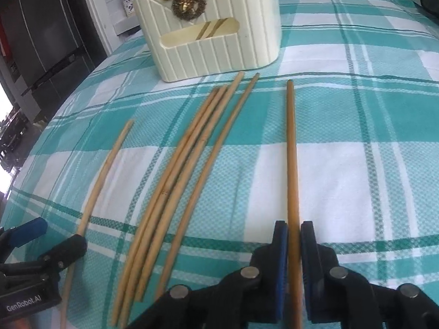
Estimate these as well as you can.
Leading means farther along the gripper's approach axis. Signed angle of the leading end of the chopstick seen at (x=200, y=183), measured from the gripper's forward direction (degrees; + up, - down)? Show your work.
Ends: upper (x=257, y=72); lower (x=158, y=300)
Axis, lower to upper (right, down, forward): [0.36, -0.79, 0.49]
Fingers: [0.30, -0.25, 0.92]
Result: 40
